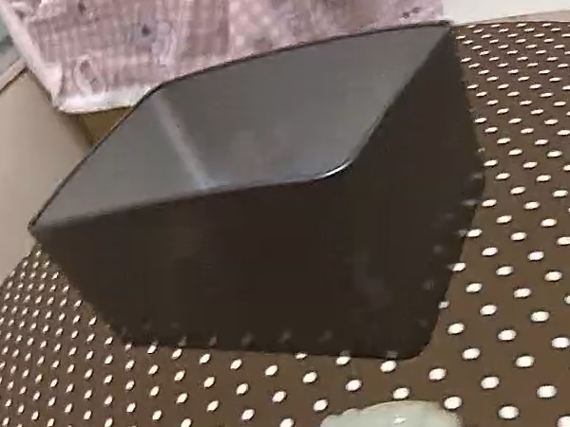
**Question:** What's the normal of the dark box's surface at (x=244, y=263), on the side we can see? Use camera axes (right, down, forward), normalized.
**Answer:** [-0.41, 0.65, -0.64]

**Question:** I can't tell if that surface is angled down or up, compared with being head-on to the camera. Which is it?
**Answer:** Down

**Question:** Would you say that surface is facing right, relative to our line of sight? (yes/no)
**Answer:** No

